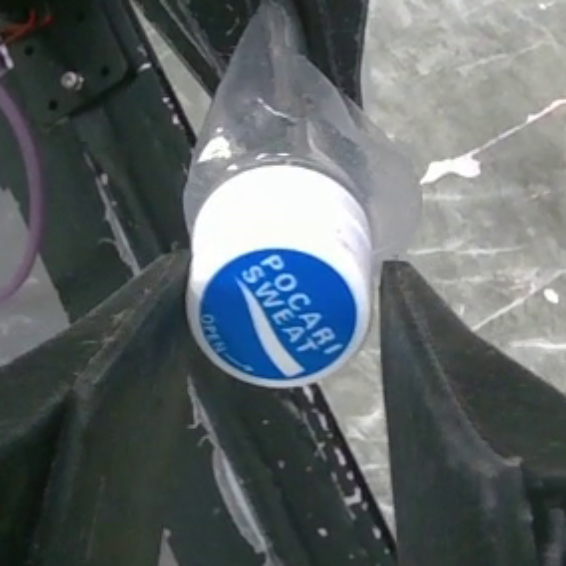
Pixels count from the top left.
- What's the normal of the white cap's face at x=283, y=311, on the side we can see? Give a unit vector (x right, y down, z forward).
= (-0.01, 0.47, -0.88)
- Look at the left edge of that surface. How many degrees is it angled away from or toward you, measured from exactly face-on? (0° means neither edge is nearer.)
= 0 degrees
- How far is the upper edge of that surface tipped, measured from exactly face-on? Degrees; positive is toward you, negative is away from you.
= 30
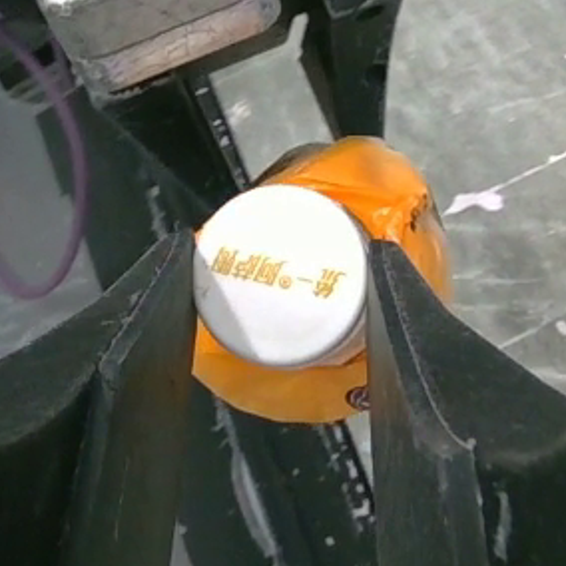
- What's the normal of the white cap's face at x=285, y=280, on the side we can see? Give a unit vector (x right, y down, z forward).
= (-0.19, -0.12, -0.97)
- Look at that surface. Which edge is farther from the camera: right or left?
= Left
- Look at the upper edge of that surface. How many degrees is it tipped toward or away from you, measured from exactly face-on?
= 7 degrees away
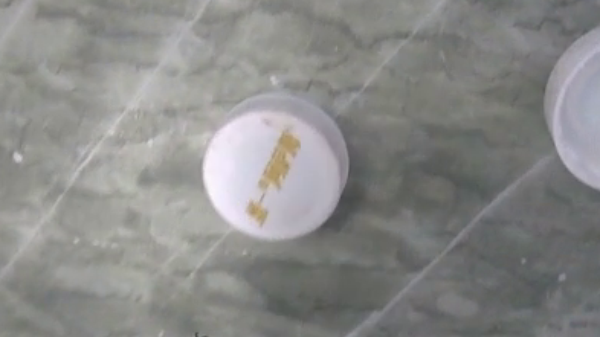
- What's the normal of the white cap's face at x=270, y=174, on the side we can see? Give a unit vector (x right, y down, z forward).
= (-0.14, 0.31, -0.94)
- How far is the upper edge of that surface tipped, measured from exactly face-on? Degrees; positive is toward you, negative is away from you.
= 19
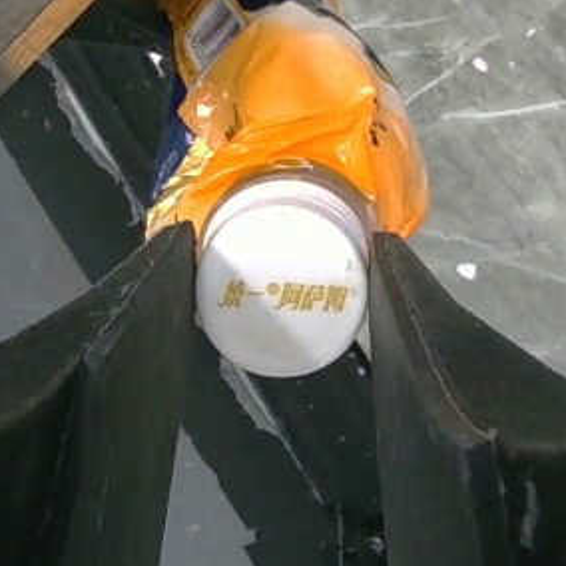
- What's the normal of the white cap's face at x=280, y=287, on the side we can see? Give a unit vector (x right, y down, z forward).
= (-0.04, 0.26, -0.97)
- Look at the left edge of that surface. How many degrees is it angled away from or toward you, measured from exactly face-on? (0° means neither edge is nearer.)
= 2 degrees away
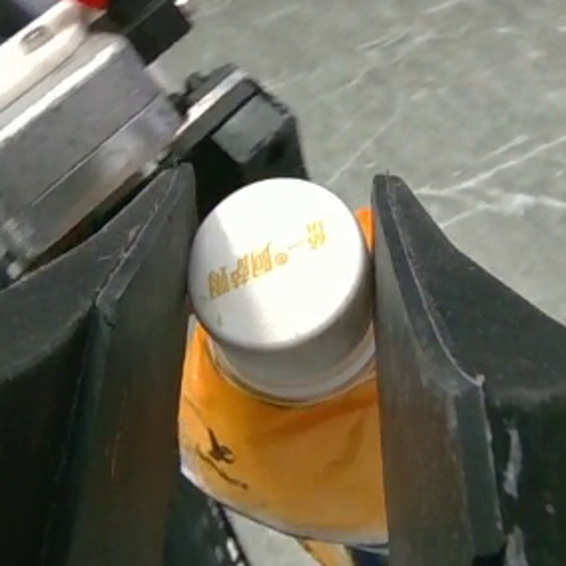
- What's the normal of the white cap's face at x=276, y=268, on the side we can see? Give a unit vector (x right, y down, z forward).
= (-0.14, -0.31, -0.94)
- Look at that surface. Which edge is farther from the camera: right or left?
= Left
